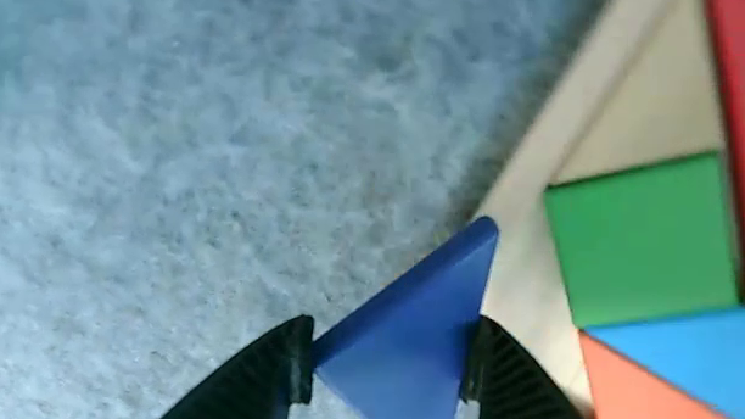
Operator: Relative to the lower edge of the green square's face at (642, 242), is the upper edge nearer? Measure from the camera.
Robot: Yes.
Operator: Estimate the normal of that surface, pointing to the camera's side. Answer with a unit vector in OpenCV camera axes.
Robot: (-0.23, 0.33, -0.92)
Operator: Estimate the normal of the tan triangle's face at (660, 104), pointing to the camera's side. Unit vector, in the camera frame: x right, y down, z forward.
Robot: (-0.25, 0.33, -0.91)
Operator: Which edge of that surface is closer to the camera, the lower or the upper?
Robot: The upper edge.
